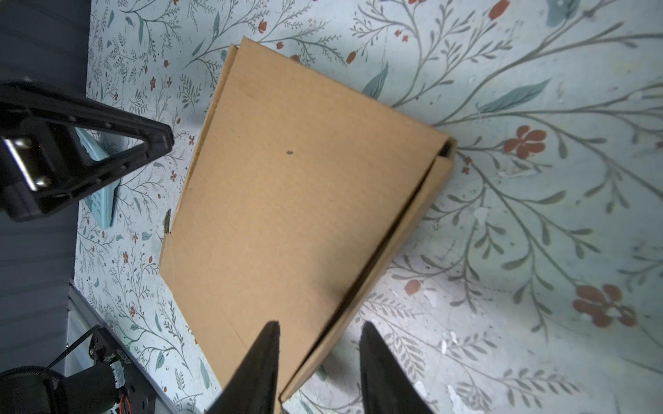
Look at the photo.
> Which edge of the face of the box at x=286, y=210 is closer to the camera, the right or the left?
right
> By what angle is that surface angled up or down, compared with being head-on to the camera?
0°
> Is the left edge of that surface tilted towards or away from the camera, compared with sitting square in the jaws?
away
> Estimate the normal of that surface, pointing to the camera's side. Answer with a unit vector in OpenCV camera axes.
(-0.51, -0.01, -0.86)
